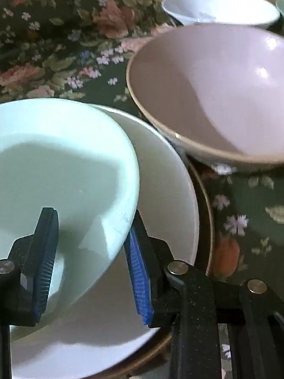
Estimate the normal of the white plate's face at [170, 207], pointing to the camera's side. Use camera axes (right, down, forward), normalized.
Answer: x=-0.21, y=-0.47, z=-0.86
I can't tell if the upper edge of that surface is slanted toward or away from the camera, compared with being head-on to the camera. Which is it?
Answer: away from the camera
